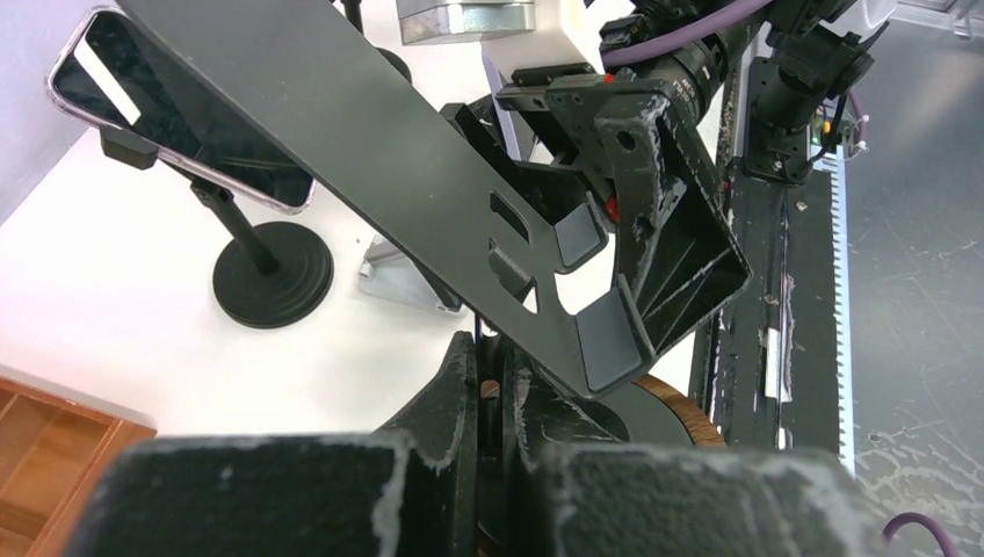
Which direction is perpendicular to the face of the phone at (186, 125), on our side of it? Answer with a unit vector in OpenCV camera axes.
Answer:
[0.66, -0.16, -0.74]
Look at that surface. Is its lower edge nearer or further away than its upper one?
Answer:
nearer
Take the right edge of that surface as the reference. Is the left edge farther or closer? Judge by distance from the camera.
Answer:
closer
